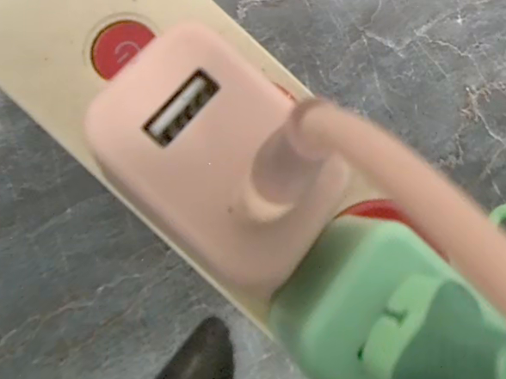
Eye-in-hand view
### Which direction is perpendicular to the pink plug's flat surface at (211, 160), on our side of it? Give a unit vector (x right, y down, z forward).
x=0.07, y=-0.07, z=-0.99

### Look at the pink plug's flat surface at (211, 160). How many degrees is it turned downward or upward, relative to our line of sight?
7° up

